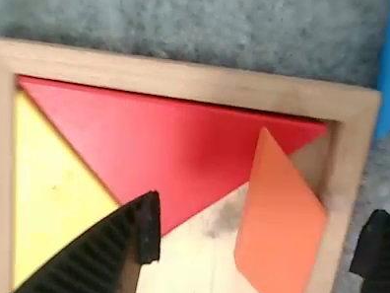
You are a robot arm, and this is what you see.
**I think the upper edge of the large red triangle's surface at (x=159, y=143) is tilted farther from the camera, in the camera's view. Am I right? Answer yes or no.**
no

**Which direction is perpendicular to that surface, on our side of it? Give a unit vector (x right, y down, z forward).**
[-0.06, 0.31, -0.95]

